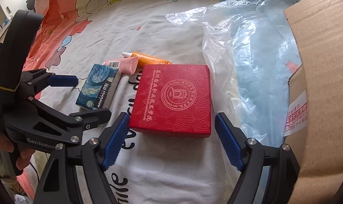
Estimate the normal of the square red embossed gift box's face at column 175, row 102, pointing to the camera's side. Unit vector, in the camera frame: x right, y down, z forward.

x=-0.13, y=-0.37, z=-0.92

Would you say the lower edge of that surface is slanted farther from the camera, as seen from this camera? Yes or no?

no

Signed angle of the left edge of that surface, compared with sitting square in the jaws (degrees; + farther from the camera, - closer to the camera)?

8

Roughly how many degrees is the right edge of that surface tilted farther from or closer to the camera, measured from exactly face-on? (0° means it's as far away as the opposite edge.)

closer by 7 degrees

